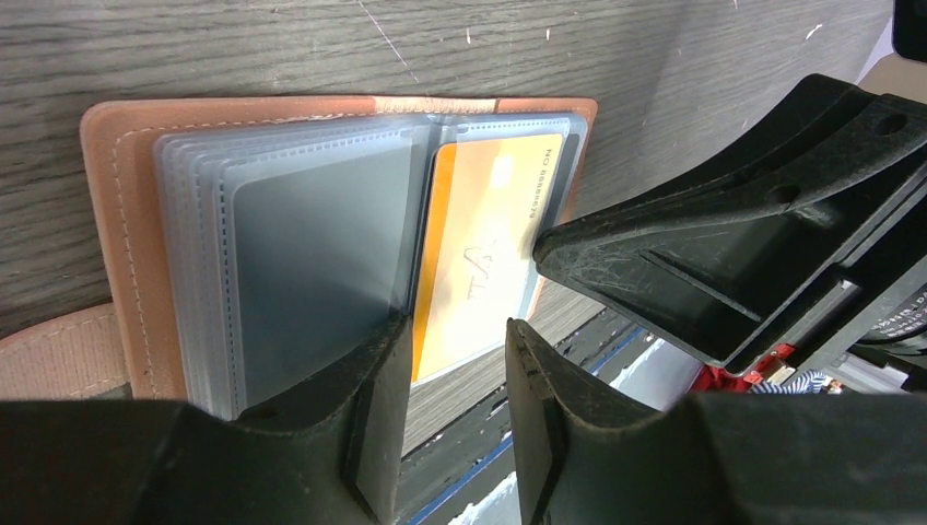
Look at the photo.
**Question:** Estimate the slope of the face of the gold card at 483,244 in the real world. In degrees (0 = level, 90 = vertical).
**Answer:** 1°.

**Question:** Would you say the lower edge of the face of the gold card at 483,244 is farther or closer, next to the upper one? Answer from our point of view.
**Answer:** Farther.

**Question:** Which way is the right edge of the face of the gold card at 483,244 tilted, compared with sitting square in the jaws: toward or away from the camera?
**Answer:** Away.

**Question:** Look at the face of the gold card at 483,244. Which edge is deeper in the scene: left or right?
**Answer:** Right.

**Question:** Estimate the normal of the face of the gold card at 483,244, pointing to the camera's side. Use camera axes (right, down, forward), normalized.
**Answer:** x=0.67, y=0.45, z=-0.59

